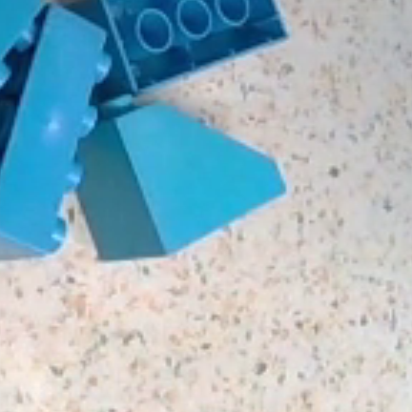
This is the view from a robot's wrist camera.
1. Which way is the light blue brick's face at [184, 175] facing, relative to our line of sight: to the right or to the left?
Right.
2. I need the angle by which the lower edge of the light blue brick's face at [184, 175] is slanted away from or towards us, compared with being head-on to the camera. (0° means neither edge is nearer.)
Towards by 7°.
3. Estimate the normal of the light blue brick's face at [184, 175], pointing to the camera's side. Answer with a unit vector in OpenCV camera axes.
(0.62, -0.08, -0.78)
